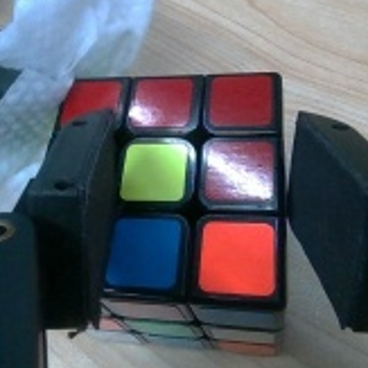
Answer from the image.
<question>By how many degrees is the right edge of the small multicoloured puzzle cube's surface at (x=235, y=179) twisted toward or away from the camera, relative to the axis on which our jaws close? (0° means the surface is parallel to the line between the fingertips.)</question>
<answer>10 deg toward the camera.</answer>
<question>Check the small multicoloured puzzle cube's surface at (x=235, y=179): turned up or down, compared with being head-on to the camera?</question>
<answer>Up.</answer>
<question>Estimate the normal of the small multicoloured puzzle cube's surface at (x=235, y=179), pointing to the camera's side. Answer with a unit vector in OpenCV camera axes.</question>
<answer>[-0.11, -0.42, -0.90]</answer>
